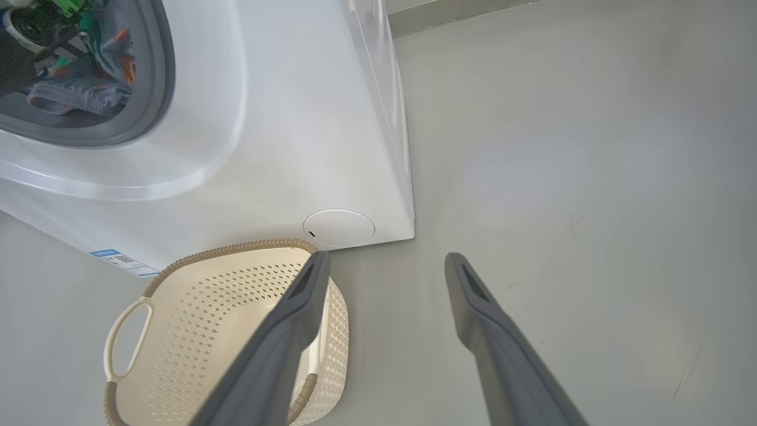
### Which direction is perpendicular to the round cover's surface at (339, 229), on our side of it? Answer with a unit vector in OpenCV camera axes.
(0.01, 0.81, -0.59)

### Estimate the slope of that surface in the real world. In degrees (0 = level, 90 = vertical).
90 deg

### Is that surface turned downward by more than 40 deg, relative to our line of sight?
yes

